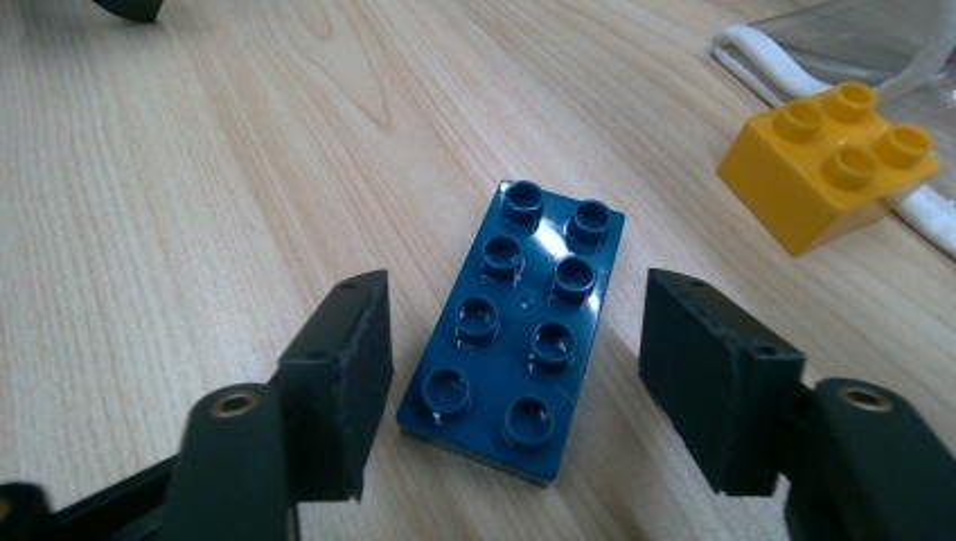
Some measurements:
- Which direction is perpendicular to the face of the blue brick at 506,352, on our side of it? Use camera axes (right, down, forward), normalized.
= (0.00, -0.50, -0.86)
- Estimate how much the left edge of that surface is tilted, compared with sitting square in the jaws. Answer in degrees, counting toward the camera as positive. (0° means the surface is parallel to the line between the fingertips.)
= 0
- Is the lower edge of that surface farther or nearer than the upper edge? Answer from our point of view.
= Nearer
